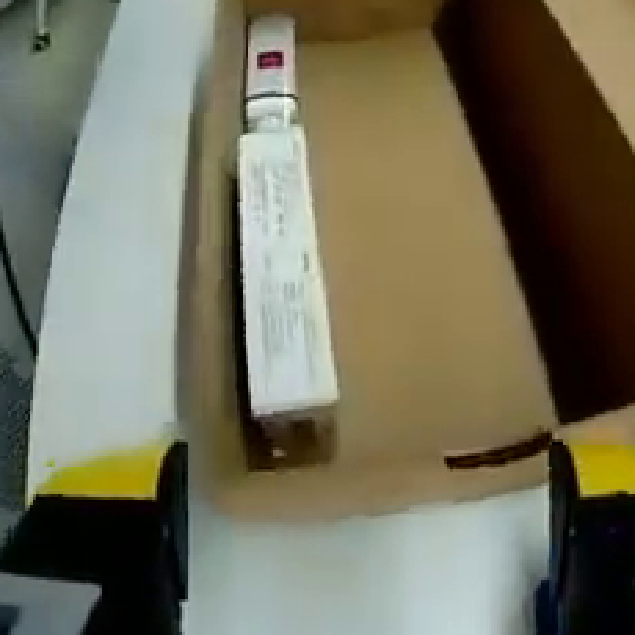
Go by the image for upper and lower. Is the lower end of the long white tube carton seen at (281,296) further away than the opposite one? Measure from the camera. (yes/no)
No

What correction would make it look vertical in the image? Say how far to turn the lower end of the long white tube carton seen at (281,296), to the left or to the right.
Turn it to the left by 5 degrees

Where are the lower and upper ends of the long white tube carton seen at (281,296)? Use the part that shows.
(299,462) and (268,128)

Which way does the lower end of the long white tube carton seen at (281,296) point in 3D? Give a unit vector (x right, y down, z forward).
[0.11, 0.90, -0.41]

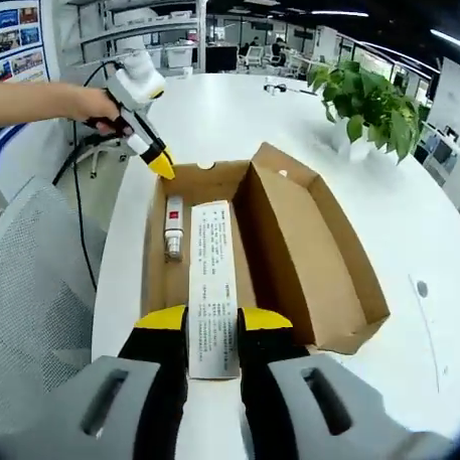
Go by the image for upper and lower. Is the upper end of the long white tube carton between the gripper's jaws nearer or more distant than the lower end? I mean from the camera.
More distant

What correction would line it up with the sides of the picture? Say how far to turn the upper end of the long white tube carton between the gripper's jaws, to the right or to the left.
0 degrees

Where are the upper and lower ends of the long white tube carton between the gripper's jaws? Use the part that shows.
(213,200) and (213,380)

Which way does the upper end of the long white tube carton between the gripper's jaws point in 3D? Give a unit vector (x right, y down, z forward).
[-0.04, -0.87, 0.49]

